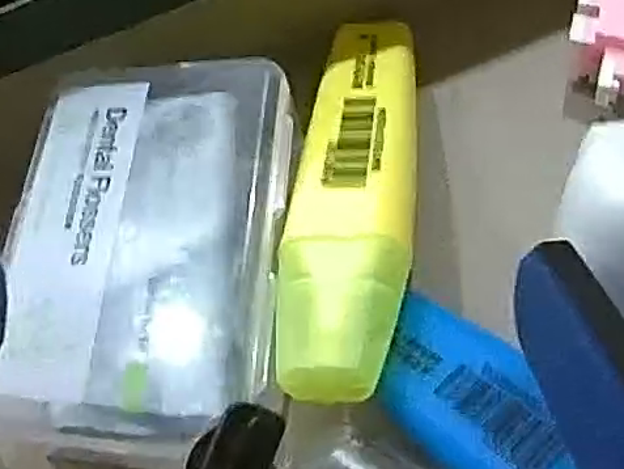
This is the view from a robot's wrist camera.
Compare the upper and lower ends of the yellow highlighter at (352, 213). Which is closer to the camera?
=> The lower end.
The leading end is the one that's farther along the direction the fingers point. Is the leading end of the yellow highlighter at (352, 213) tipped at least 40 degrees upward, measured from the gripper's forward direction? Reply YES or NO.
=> NO
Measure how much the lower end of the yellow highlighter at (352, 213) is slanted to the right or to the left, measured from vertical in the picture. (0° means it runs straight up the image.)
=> To the left by 8 degrees.
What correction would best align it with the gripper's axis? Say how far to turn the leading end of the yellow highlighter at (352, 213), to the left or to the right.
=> Turn it to the left by 12 degrees.
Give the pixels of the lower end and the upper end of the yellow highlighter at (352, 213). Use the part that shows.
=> (324, 404) and (375, 20)
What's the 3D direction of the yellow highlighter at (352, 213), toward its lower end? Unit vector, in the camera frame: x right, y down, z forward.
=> (-0.13, 0.80, -0.59)
